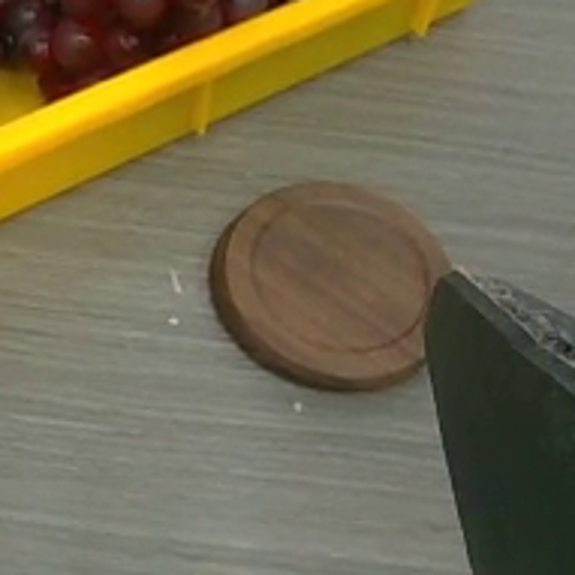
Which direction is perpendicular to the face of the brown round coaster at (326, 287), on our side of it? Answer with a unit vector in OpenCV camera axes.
[0.18, -0.53, -0.83]
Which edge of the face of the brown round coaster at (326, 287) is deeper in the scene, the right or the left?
Right.
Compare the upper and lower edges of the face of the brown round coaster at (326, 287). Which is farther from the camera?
Upper.
